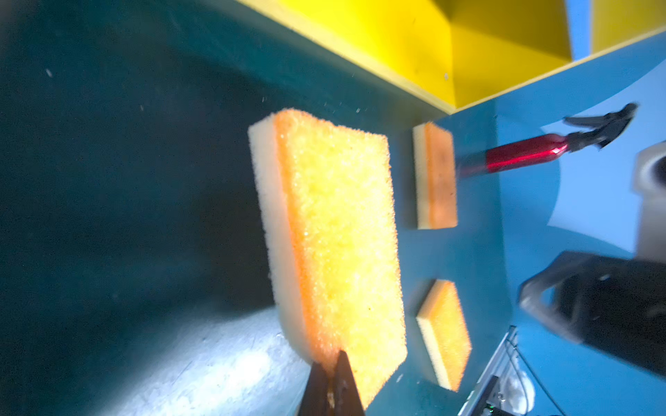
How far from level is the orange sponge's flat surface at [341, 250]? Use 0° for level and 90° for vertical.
5°
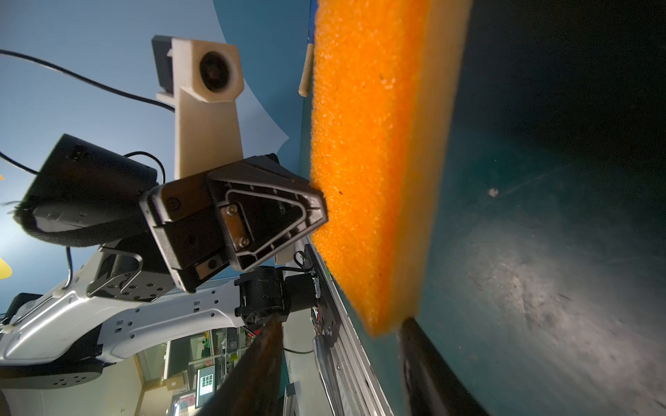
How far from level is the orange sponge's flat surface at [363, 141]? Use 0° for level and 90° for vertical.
8°
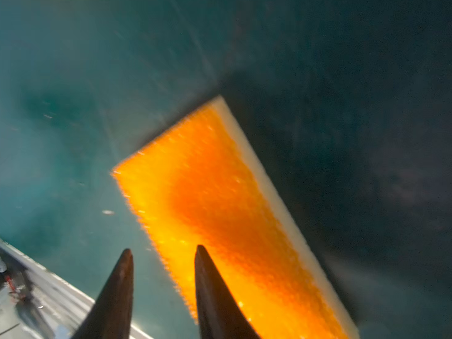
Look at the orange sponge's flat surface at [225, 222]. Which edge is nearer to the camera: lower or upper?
Upper
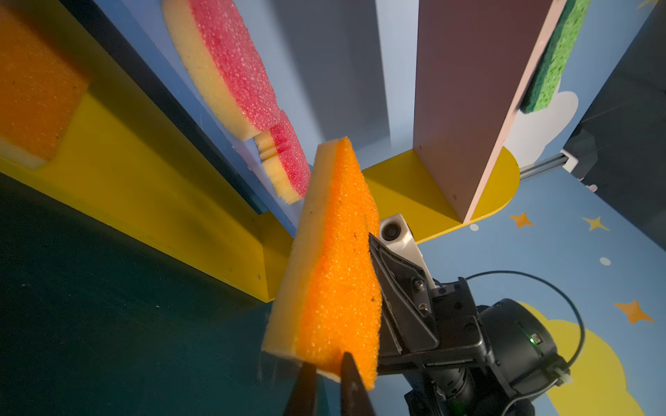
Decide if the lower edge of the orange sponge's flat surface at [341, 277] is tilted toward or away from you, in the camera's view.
Toward
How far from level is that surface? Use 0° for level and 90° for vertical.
23°
